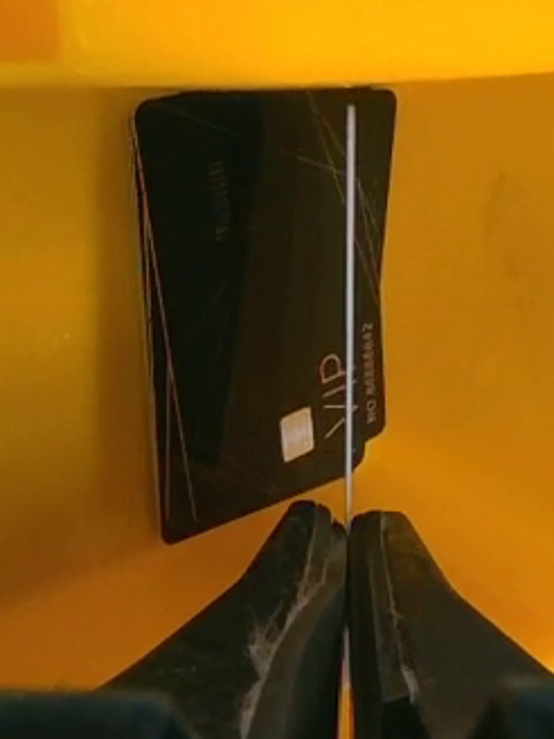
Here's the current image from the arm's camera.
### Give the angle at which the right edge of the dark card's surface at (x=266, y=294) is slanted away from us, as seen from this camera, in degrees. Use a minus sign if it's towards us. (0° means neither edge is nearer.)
36

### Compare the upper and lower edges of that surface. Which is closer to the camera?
The upper edge

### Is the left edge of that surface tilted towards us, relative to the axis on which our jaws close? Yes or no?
Yes

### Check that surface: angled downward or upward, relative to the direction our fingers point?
Up

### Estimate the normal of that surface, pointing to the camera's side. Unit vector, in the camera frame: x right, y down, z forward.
(0.57, 0.31, -0.76)

